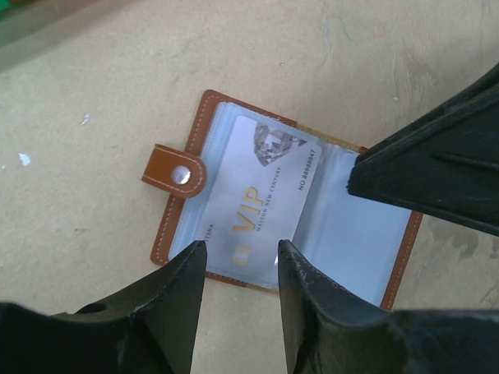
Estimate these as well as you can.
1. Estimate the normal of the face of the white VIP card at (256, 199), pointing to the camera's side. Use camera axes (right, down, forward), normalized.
(0.20, 0.03, -0.98)
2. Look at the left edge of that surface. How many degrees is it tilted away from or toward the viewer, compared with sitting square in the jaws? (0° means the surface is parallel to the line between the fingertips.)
Toward by 12 deg.
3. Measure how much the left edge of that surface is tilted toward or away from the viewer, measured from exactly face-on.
Toward by 13 deg.
